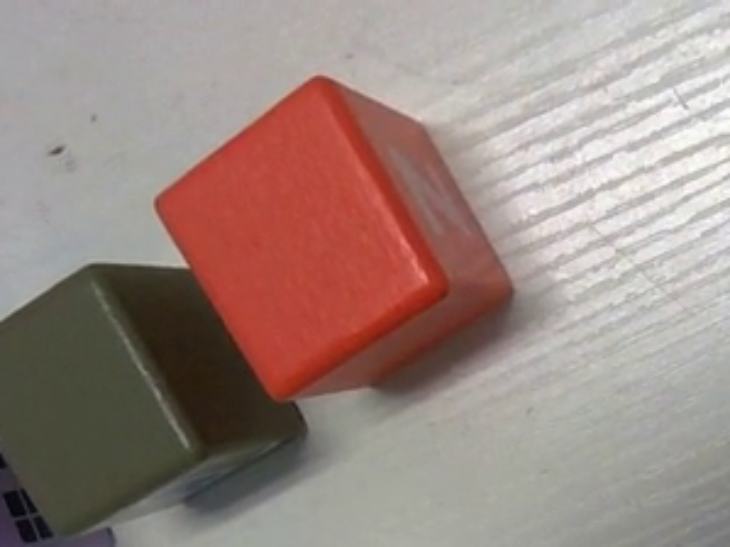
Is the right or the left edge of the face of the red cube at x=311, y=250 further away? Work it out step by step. Normal (right, down, forward): [-0.40, -0.01, -0.92]
Result: The left edge
